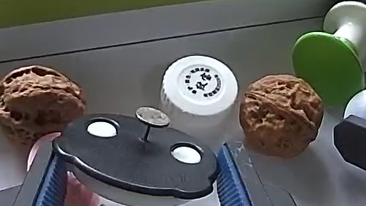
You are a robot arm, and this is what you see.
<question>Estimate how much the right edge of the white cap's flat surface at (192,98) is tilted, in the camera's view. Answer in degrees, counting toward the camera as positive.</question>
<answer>-9</answer>
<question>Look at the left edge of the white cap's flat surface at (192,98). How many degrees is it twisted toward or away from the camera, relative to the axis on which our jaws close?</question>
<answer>1 degree toward</answer>
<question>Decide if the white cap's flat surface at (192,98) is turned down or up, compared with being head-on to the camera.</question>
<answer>Up</answer>
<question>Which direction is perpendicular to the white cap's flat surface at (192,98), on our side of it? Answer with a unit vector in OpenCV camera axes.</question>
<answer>x=0.11, y=-0.54, z=-0.83</answer>
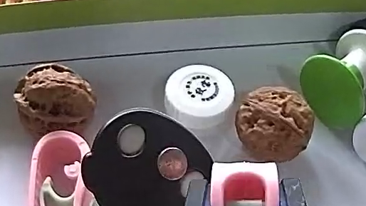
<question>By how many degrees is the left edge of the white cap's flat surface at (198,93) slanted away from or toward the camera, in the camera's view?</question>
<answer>6 degrees toward</answer>
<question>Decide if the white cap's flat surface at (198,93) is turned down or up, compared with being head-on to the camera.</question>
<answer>Up</answer>
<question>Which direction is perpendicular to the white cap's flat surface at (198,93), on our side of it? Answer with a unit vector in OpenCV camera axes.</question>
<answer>x=0.06, y=-0.60, z=-0.80</answer>
